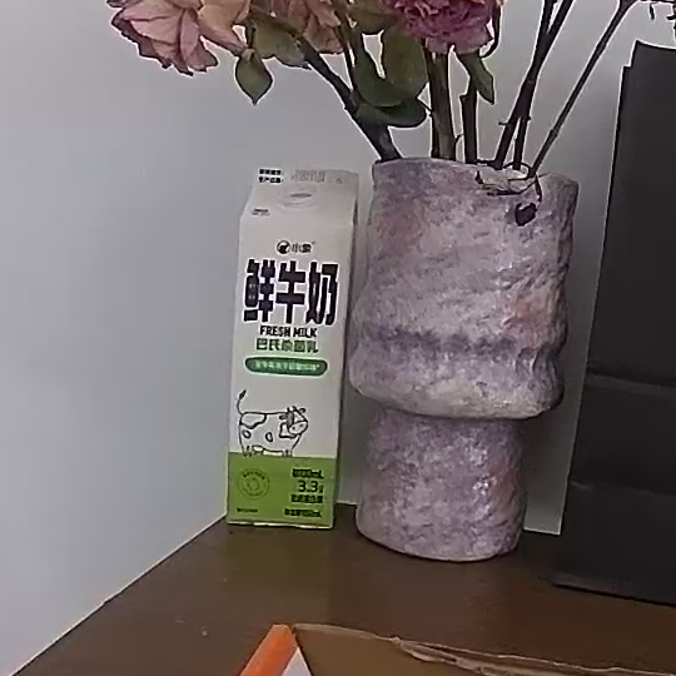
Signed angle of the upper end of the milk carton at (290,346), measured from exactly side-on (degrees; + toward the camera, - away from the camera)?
7
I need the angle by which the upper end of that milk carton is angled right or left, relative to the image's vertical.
right by 5°
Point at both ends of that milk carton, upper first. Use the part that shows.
(307,168) and (278,525)
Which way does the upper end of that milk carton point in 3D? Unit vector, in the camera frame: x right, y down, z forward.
x=0.08, y=-0.99, z=-0.10
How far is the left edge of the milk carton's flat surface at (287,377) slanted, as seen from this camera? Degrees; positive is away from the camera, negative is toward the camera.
7
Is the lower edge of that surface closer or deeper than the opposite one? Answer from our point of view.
deeper
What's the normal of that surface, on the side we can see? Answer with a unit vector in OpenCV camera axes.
x=-0.08, y=0.10, z=-0.99
